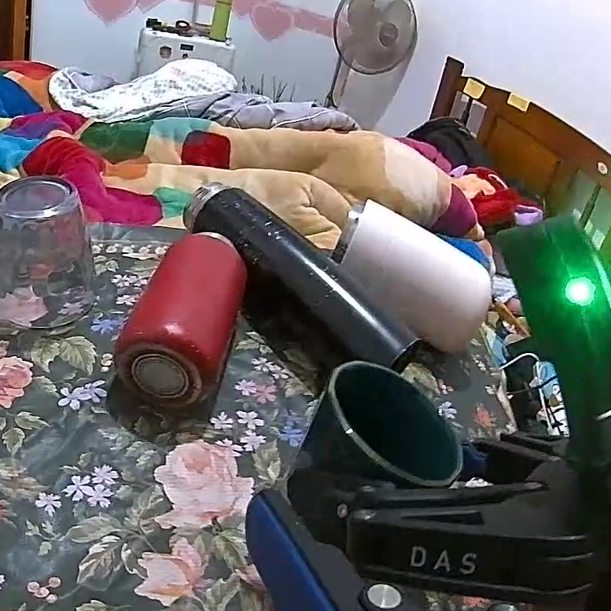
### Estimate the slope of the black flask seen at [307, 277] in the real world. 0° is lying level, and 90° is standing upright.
2 deg.

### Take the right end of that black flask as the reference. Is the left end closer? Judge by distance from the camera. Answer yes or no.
No.

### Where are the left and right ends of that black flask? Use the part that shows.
[200, 188] and [406, 375]

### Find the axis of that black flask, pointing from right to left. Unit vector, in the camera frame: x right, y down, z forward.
(-0.68, -0.63, 0.37)

